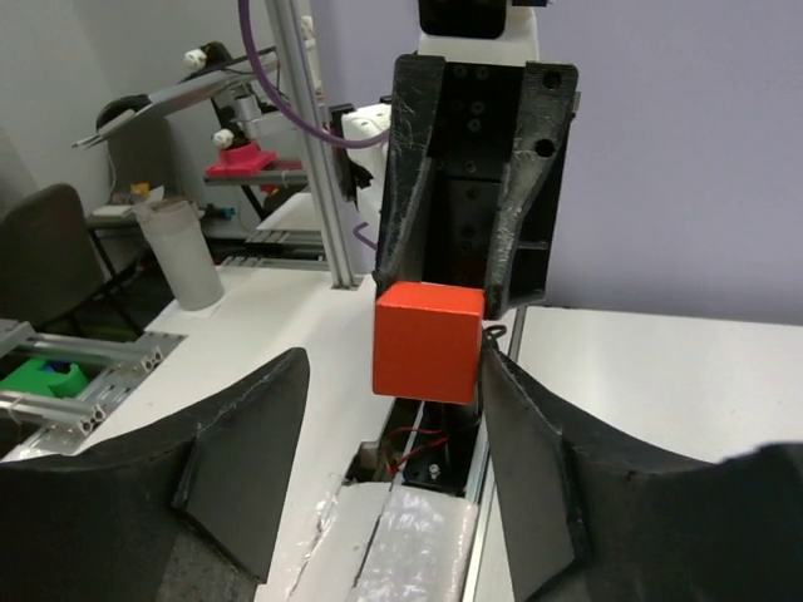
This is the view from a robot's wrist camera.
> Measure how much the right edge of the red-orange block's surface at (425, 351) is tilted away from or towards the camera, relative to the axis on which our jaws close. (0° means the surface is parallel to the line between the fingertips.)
8° towards
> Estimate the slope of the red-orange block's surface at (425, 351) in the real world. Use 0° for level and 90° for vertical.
69°
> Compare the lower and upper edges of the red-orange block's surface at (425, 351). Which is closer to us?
upper
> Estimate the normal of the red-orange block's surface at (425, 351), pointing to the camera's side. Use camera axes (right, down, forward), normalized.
[-0.17, 0.25, -0.95]
